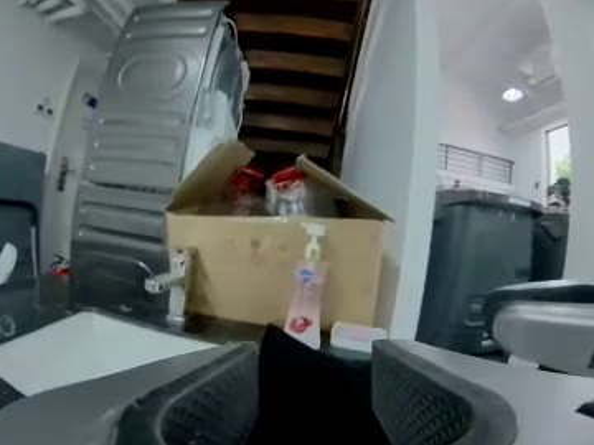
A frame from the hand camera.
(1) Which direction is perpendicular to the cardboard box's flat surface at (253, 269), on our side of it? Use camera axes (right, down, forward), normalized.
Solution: [-0.12, 0.13, -0.98]
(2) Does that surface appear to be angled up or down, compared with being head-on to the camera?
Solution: down
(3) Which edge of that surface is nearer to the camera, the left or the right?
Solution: right
